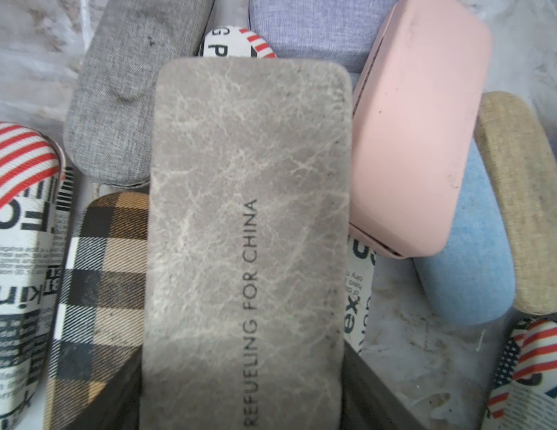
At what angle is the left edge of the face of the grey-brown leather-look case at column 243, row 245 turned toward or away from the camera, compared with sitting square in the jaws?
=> 3° toward the camera
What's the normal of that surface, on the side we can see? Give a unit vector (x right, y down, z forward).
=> [0.18, -0.07, -0.98]
